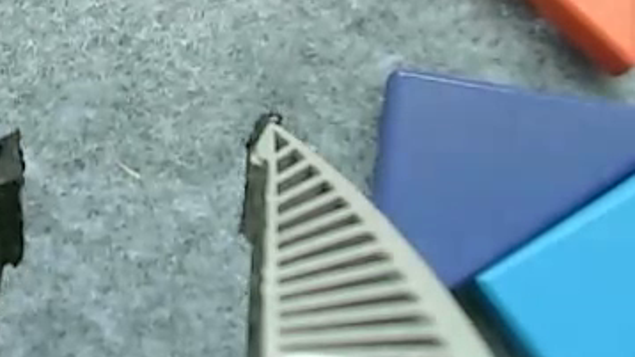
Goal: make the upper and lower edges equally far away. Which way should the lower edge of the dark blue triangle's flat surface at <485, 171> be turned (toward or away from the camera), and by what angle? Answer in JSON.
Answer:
{"turn": "away", "degrees": 7}
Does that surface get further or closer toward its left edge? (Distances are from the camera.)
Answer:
closer
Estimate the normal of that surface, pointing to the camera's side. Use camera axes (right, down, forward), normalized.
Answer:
(0.09, -0.09, -0.99)
